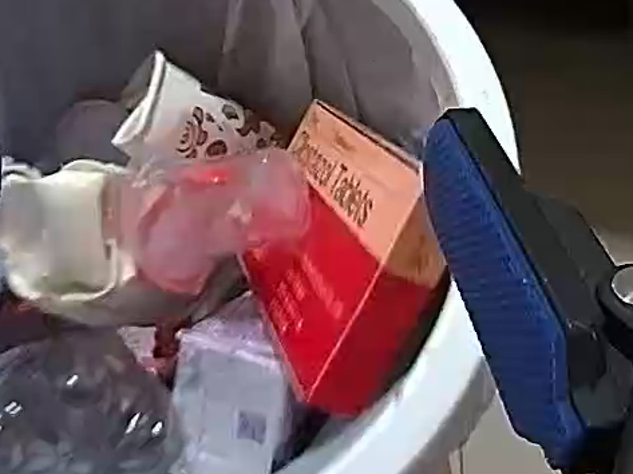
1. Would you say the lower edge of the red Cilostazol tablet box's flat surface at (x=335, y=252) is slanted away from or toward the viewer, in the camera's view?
Toward
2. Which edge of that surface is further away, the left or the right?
Left
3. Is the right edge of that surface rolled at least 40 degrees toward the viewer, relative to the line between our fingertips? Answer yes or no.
Yes
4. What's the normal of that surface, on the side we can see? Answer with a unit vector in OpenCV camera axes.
[-0.86, -0.36, -0.35]
